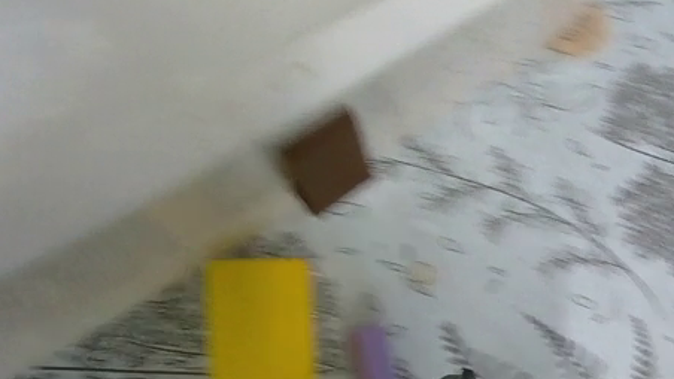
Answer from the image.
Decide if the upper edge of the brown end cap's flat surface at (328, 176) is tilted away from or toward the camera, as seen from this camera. Toward the camera.
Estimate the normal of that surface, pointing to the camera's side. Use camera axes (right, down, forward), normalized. x=0.49, y=0.70, z=-0.52
